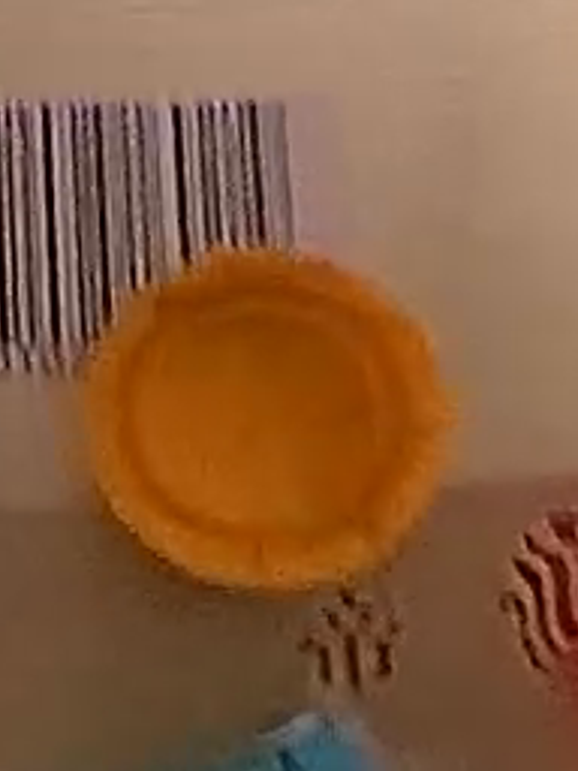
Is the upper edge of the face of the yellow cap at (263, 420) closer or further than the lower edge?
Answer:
closer
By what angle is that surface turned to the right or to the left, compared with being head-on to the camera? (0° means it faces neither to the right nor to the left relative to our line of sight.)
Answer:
1 degree right
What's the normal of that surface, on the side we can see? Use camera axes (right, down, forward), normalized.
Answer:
(0.04, 0.15, -0.99)
